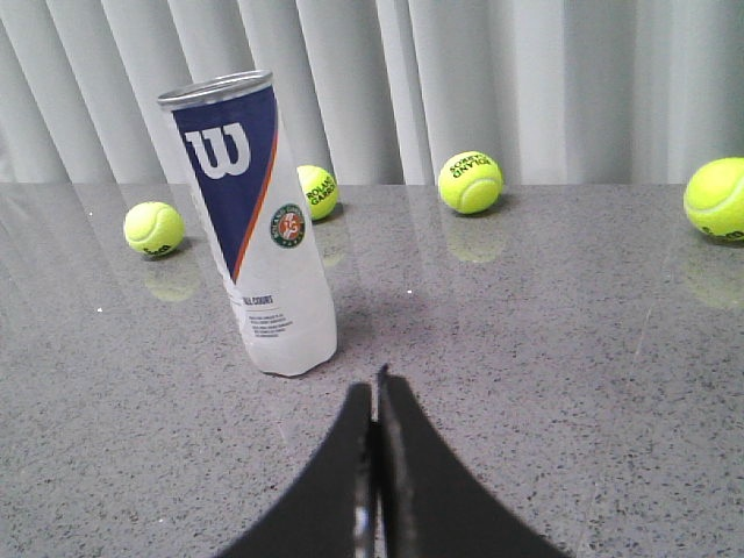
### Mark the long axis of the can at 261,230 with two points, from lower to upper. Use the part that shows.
301,373 and 217,77

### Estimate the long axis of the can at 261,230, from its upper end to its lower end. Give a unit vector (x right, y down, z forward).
x=0.14, y=0.83, z=0.54

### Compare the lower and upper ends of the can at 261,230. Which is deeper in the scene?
Lower

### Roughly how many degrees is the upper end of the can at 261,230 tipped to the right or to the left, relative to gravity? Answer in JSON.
{"direction": "none", "degrees": 0}

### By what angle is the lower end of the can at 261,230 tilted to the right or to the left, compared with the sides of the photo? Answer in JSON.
{"direction": "right", "degrees": 16}

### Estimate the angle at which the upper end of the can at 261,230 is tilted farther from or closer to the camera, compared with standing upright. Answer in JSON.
{"direction": "closer", "degrees": 5}

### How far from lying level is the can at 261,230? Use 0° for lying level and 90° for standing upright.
85°

